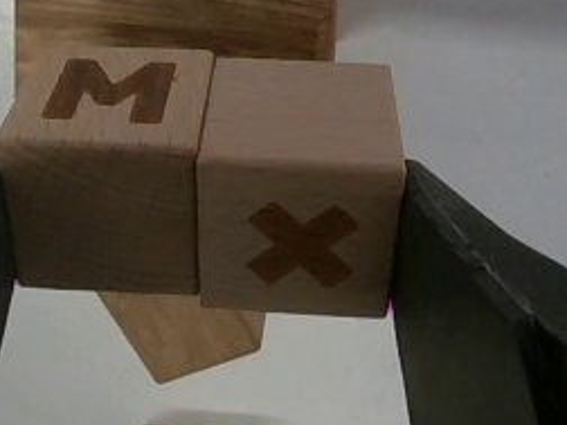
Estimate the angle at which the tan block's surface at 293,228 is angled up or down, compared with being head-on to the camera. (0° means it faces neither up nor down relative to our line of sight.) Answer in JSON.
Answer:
{"direction": "down", "degrees": 36}
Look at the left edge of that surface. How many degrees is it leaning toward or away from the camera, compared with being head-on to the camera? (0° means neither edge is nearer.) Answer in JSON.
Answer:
{"direction": "away", "degrees": 2}
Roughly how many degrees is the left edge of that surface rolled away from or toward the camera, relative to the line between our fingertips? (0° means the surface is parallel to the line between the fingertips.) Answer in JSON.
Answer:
{"direction": "away", "degrees": 4}
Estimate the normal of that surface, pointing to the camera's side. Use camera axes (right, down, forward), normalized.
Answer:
[-0.04, 0.57, -0.82]
